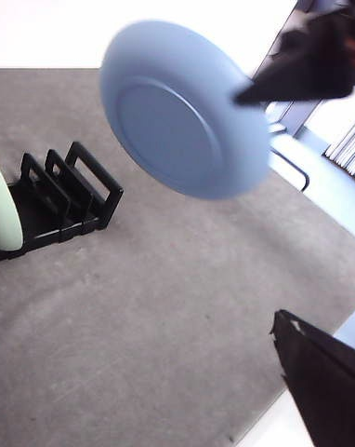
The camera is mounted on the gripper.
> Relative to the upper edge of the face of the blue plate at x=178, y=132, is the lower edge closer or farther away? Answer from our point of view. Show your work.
Normal (right, down, forward): x=-0.56, y=0.67, z=-0.49
Result: Farther away.
